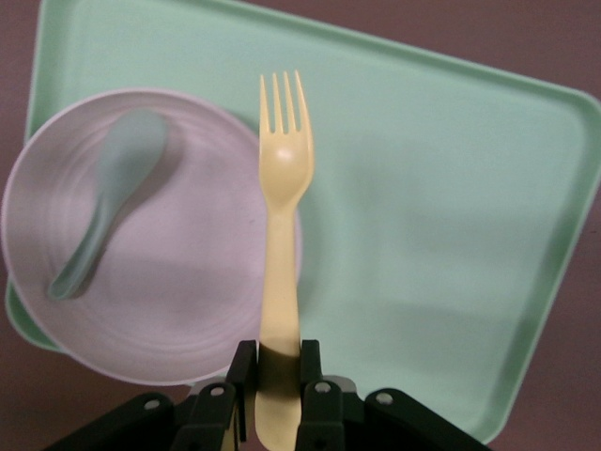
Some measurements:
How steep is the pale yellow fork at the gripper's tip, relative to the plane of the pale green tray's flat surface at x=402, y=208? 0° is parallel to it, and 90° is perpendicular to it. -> 13°
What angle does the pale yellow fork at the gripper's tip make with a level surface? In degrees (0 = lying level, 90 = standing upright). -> 12°
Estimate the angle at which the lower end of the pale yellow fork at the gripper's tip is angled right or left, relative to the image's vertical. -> left by 1°
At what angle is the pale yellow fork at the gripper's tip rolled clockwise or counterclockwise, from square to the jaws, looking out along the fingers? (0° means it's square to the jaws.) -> clockwise by 2°
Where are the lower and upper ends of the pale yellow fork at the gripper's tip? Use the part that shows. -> x=278, y=450 and x=286, y=71
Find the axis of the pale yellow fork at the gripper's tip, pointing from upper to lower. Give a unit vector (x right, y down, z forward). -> x=-0.02, y=1.00, z=-0.06
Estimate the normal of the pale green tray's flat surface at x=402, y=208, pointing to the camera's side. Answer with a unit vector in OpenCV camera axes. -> x=-0.04, y=0.16, z=-0.99
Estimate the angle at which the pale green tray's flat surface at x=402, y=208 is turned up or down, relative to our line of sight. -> down by 7°
